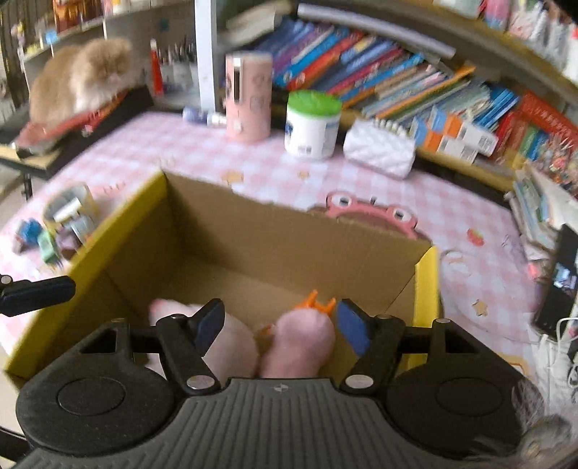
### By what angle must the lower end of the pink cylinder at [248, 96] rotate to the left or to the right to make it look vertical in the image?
turn it right by 4°

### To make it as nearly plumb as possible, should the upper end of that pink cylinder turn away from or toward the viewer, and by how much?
turn it toward the viewer by 1°

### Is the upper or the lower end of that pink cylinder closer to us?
upper

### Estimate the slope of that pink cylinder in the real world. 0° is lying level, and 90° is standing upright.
86°

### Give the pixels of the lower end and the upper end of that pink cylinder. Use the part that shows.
[245, 142] and [252, 51]

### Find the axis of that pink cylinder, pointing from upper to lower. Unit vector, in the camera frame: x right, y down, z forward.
(-0.14, 0.68, 0.72)

